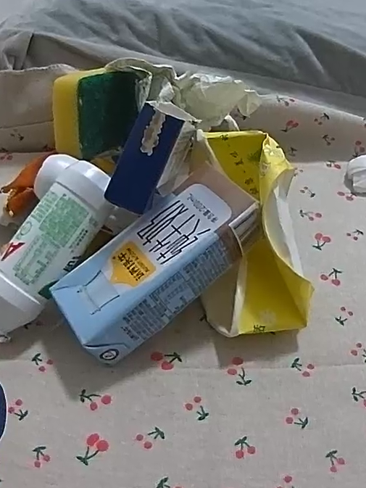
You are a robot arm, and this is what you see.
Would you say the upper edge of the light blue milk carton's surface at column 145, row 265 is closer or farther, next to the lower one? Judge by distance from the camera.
farther

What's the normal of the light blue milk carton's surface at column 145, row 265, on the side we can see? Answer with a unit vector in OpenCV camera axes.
x=-0.30, y=-0.54, z=-0.78

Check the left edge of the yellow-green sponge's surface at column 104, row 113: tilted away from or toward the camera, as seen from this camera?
toward the camera

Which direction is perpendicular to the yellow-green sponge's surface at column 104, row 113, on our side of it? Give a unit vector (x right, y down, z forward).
x=0.74, y=0.31, z=-0.60

